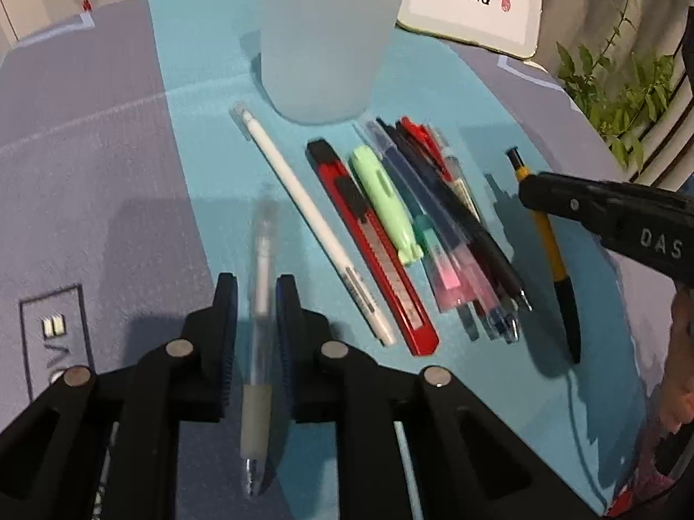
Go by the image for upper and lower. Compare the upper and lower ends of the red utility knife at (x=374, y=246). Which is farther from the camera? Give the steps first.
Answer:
Ends: upper (x=312, y=140); lower (x=430, y=354)
Axis, lower to upper (right, down, forward): (-0.46, -0.87, 0.19)
Result: upper
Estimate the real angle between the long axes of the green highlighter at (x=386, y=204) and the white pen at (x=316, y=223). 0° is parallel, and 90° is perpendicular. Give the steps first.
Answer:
Ends: upper (x=356, y=148); lower (x=414, y=261)
Axis, lower to upper (right, down, forward): (-0.38, -0.90, 0.23)
Other ends: upper (x=237, y=102); lower (x=391, y=345)
Other axis, lower to upper: (-0.53, -0.83, 0.19)
Result: 10 degrees
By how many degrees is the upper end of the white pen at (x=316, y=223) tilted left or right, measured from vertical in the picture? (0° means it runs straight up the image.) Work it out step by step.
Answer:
Ends: upper (x=237, y=102); lower (x=391, y=345)
Result: left by 33 degrees
